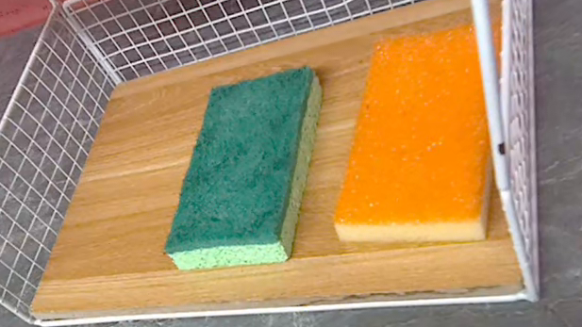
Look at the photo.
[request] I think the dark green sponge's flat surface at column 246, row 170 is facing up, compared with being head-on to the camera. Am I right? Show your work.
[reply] Normal (right, down, forward): (-0.40, -0.64, -0.66)
Result: yep
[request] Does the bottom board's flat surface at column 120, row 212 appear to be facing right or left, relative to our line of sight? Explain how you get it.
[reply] Normal (right, down, forward): (-0.38, -0.63, -0.67)
Result: left
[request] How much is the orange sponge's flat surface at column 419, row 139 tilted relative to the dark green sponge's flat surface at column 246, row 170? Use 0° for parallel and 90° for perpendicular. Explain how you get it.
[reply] Normal (right, down, forward): (-0.40, -0.61, -0.68)
Other normal: (-0.40, -0.64, -0.66)
Result: 2 deg
